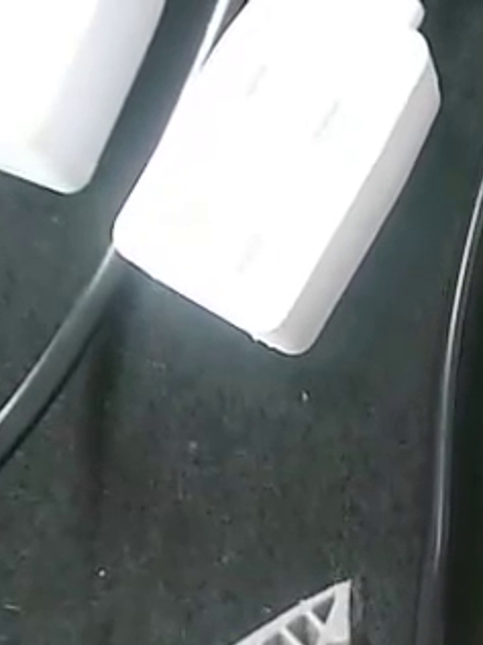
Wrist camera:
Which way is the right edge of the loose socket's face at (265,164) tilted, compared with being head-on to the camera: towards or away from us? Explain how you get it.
Normal (right, down, forward): x=-0.25, y=-0.15, z=-0.96
Result: Towards
